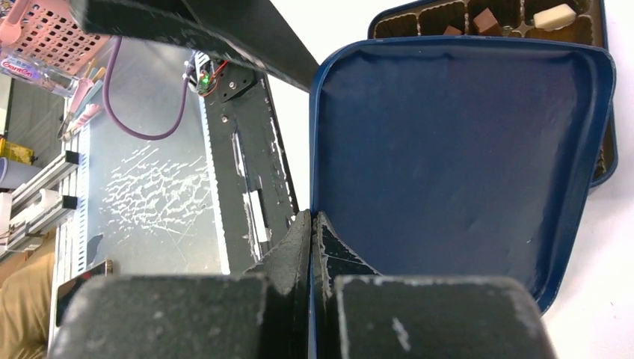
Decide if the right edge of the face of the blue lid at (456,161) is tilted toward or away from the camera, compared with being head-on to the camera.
Away.

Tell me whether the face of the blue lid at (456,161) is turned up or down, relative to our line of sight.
Down.

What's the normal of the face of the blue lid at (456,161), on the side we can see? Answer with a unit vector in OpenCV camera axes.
x=0.32, y=0.29, z=-0.90

